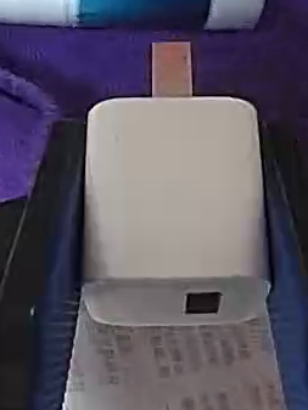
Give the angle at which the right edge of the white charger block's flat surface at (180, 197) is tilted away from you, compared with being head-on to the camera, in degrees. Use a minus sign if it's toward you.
4
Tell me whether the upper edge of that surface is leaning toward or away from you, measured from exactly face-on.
away from me
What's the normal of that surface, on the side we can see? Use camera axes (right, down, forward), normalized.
(0.04, -0.23, -0.97)
